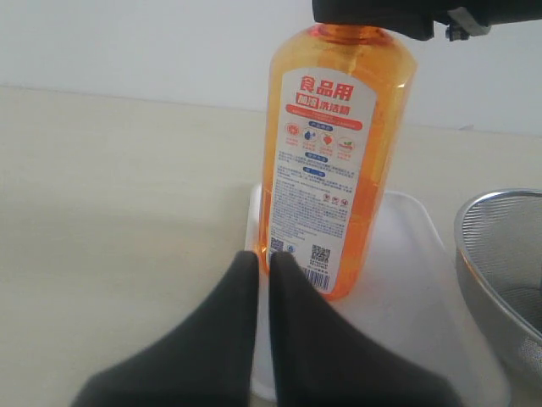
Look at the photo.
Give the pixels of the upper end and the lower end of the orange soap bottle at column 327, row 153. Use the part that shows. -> column 350, row 1 and column 306, row 295
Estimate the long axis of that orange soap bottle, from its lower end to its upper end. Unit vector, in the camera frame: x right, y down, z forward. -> [0.07, -0.85, -0.51]
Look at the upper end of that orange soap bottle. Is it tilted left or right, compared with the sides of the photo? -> right
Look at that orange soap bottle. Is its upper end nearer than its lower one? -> yep
